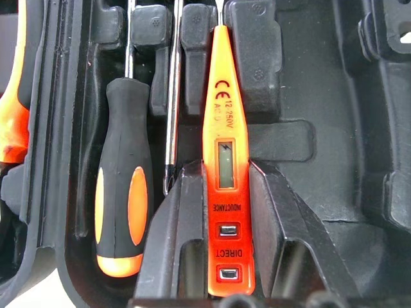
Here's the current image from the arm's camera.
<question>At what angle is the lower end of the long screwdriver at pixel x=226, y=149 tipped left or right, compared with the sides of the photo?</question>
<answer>3° right</answer>
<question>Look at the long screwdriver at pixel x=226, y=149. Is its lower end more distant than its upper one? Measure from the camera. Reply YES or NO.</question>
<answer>NO</answer>
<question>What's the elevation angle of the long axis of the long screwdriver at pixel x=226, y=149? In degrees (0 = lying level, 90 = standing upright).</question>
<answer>7°</answer>
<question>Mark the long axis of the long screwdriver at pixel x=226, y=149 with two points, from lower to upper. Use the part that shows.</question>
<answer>x=234, y=296 and x=218, y=0</answer>
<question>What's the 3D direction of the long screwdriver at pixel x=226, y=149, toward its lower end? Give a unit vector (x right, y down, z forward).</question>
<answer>x=0.03, y=0.97, z=-0.23</answer>
